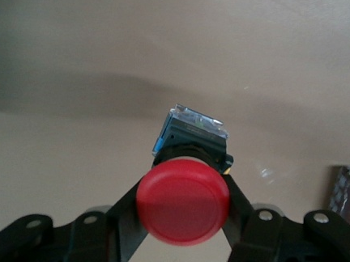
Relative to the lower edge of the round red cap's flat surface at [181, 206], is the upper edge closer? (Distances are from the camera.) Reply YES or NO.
YES
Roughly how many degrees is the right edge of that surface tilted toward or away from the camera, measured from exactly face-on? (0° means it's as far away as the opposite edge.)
6 degrees toward
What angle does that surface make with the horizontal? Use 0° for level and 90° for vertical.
11 degrees
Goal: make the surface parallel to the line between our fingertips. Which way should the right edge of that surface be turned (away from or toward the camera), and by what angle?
turn it 1 degree away from the camera
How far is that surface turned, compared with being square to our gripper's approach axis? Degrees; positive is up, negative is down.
0
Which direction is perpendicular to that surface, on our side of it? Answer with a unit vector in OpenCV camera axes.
(-0.12, 0.28, -0.95)
